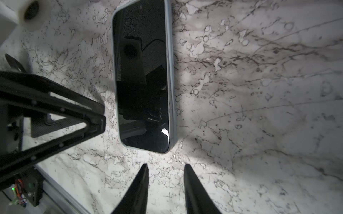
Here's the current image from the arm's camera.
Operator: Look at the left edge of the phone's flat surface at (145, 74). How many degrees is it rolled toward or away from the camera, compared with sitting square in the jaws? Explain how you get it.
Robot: Normal (right, down, forward): x=-0.34, y=0.13, z=-0.93
Line between the fingertips: x=1.00, y=0.00, z=0.05
Result: Away by 23°
